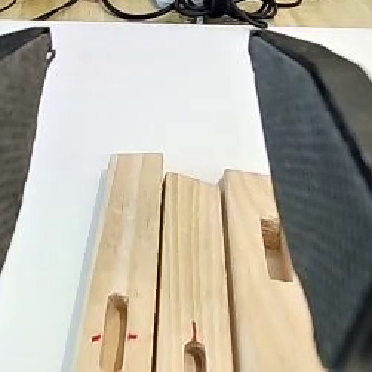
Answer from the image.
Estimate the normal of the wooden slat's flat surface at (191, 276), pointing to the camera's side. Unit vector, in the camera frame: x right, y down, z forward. (0.15, -0.61, -0.78)
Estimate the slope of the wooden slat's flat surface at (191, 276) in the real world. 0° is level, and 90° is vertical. 1°.
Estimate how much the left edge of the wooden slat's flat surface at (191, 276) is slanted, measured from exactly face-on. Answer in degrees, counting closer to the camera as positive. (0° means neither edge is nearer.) 10
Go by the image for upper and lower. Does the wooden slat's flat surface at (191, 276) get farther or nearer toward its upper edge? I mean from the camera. Farther.
